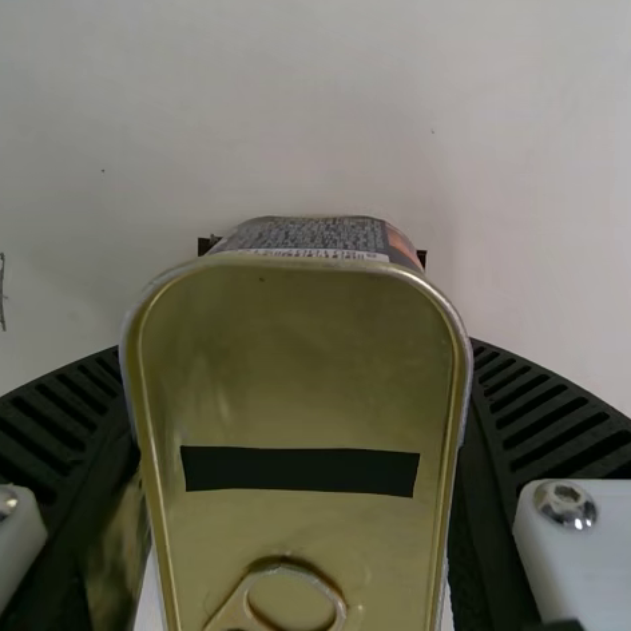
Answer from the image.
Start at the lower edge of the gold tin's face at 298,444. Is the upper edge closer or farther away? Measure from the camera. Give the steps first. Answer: Normal (right, down, forward): [-0.05, 0.30, -0.95]
Result: Closer
